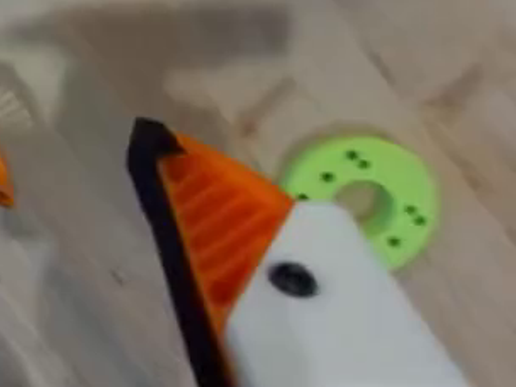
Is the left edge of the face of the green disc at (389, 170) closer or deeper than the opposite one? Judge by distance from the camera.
closer
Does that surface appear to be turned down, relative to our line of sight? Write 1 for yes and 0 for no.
1
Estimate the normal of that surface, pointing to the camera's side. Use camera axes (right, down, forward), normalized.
(0.26, 0.24, -0.94)
